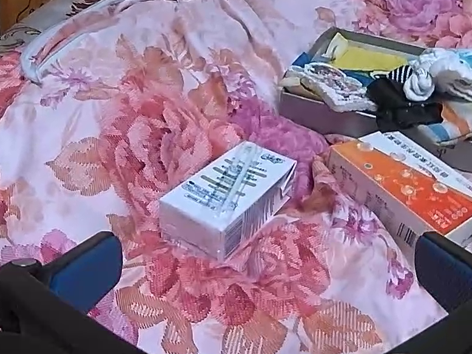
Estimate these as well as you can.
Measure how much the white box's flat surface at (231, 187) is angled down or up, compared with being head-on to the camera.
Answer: 55 deg up.
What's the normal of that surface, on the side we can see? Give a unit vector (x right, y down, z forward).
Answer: [0.10, -0.83, -0.55]
